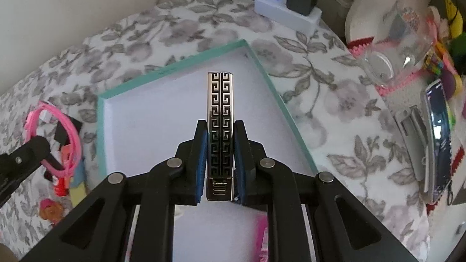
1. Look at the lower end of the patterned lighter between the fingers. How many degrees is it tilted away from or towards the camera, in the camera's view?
away by 7°
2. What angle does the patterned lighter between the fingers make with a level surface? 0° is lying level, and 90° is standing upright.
23°
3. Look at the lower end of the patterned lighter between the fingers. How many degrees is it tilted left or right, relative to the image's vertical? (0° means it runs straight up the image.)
left by 1°
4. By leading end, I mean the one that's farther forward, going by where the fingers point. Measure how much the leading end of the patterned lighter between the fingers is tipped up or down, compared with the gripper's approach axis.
up by 63°
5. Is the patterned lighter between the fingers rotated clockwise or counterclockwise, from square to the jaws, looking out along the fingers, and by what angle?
clockwise by 1°
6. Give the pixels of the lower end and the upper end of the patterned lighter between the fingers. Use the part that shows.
(218, 200) and (221, 72)
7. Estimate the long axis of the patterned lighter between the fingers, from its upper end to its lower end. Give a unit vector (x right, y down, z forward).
x=-0.02, y=1.00, z=0.08
